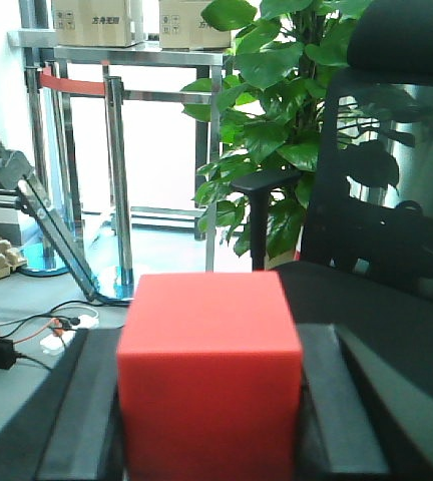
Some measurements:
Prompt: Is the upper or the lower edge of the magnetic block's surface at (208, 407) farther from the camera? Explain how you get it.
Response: Normal (right, down, forward): x=0.04, y=0.40, z=-0.91
Result: lower

